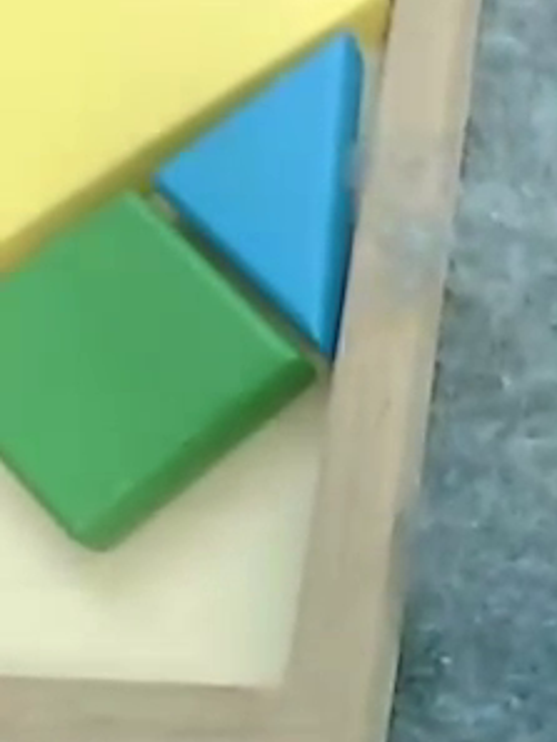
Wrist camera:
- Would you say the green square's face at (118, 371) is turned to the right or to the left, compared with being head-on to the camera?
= left
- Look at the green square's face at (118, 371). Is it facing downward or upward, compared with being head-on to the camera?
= up
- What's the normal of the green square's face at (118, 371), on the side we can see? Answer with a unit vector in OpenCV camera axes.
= [-0.35, -0.38, -0.86]
